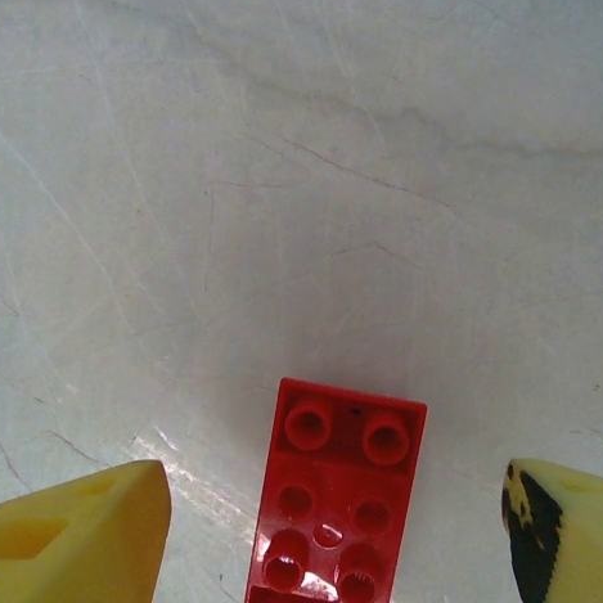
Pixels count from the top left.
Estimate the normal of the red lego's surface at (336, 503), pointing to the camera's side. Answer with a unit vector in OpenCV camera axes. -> (-0.13, 0.03, -0.99)
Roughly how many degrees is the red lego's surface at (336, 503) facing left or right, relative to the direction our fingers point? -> 5° left
